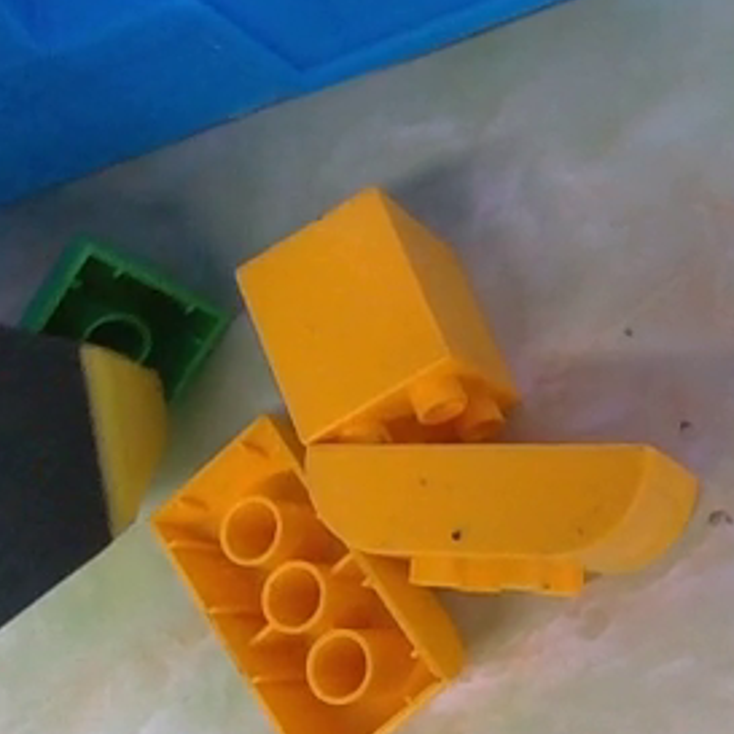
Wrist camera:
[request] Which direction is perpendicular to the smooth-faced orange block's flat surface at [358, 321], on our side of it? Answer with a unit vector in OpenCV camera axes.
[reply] (-0.51, -0.26, -0.82)
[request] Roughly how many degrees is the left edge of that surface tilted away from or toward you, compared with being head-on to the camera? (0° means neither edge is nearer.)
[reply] 32° away
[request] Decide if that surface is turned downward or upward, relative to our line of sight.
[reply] up
